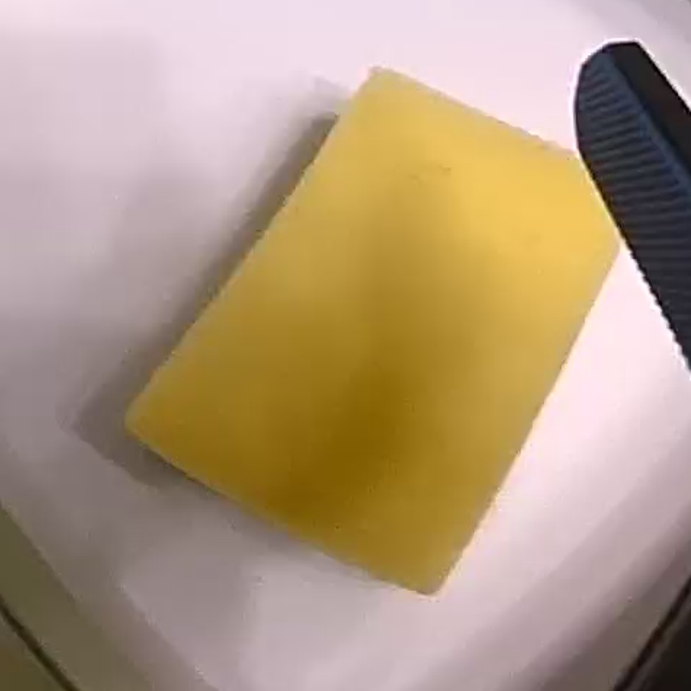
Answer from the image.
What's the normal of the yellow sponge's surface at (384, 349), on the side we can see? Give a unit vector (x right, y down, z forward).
x=0.01, y=-0.17, z=-0.99
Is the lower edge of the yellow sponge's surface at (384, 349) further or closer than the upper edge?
closer
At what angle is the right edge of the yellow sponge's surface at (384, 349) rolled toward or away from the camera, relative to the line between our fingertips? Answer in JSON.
{"direction": "toward", "degrees": 5}
